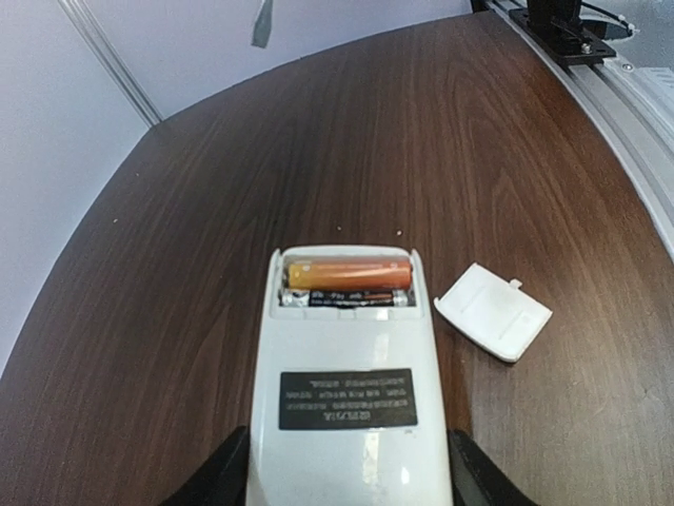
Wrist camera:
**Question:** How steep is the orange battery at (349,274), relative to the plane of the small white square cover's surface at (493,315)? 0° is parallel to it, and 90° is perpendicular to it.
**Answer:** 16 degrees

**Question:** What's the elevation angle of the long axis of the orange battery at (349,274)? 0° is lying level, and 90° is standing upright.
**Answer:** 20 degrees

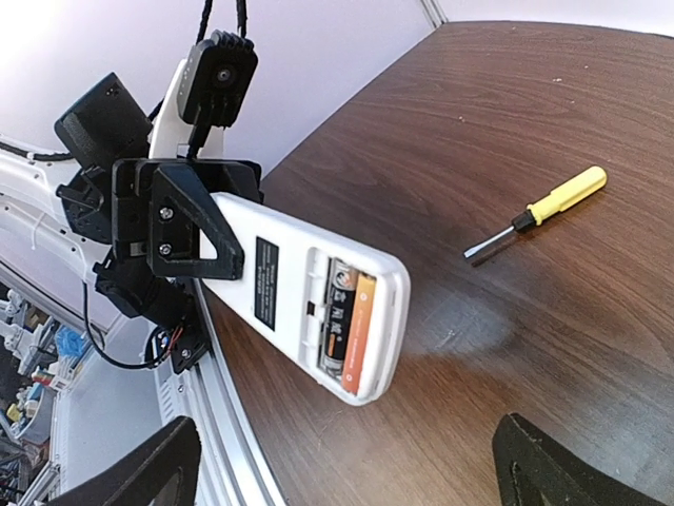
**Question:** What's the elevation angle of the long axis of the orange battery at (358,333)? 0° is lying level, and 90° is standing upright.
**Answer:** 40 degrees

